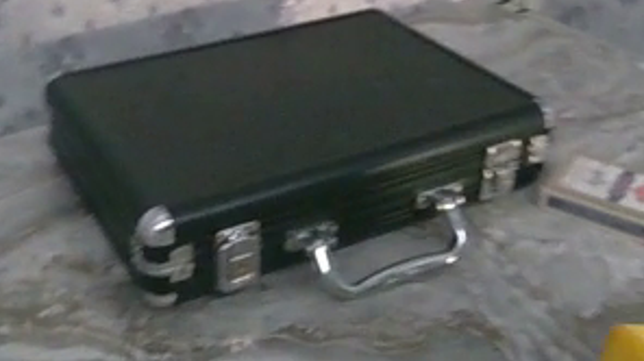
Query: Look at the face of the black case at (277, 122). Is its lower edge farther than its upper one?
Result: No.
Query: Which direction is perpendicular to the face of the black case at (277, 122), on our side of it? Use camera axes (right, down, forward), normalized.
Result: x=0.07, y=-0.83, z=-0.56
